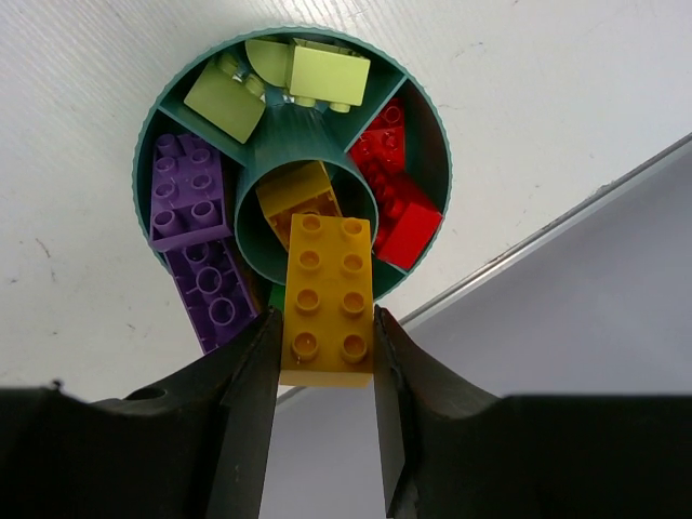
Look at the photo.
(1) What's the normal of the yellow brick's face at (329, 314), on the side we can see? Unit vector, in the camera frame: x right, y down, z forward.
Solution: (0.16, -0.49, -0.86)
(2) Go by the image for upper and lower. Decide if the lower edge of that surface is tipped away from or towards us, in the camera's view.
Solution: towards us
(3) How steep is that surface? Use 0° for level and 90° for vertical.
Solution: 62 degrees
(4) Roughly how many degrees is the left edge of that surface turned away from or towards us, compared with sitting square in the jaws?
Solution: towards us by 9 degrees
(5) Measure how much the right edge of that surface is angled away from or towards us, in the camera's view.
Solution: away from us by 8 degrees
